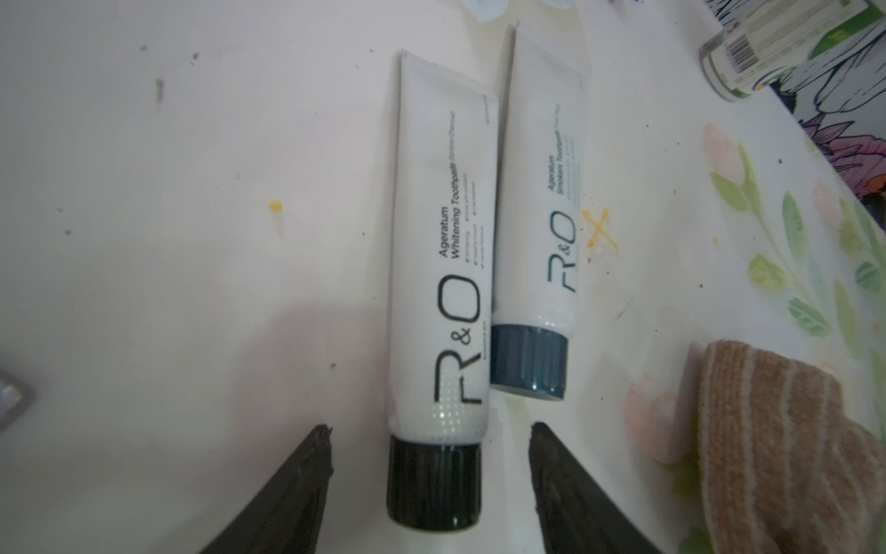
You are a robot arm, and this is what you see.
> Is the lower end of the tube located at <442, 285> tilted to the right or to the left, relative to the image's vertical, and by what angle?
left by 2 degrees
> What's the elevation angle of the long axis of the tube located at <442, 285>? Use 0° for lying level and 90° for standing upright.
6 degrees
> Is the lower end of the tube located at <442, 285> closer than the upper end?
yes
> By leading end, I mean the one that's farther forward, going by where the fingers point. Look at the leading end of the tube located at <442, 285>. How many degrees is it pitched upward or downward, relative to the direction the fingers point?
up by 44 degrees
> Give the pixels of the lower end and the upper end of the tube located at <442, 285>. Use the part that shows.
<432, 530> and <451, 54>
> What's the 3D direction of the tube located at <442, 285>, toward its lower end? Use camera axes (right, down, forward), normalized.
[-0.04, 0.95, -0.31]
